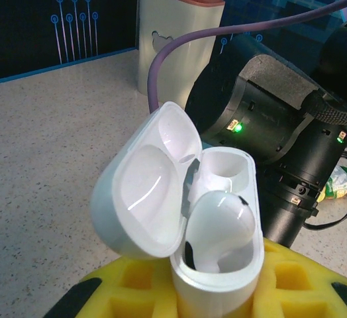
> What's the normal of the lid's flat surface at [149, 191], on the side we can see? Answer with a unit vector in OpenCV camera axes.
(0.72, -0.41, -0.57)
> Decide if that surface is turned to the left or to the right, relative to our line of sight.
to the right
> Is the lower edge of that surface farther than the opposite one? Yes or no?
no
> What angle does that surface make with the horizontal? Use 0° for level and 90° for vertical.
40°
